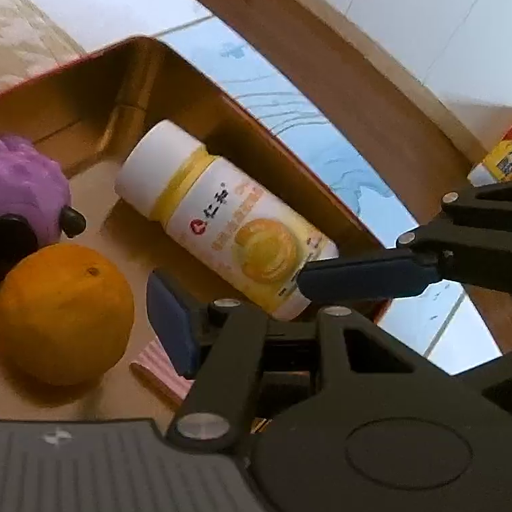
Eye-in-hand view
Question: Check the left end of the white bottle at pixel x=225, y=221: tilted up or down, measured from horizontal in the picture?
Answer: Up

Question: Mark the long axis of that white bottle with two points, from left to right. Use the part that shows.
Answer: x=133, y=148 and x=315, y=295

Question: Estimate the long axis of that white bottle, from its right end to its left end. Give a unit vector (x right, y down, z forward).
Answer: x=-0.78, y=-0.63, z=-0.05

